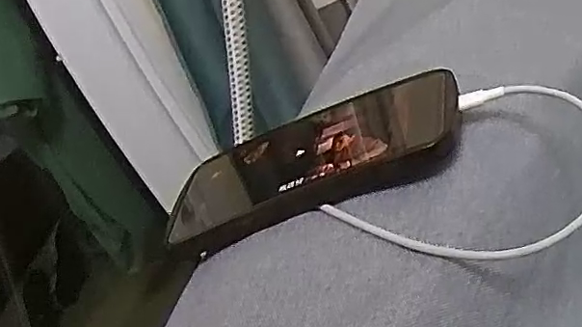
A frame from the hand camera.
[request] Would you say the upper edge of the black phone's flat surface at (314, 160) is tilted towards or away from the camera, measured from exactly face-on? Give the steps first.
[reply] Normal (right, down, forward): (-0.46, -0.76, -0.46)
Result: Away.
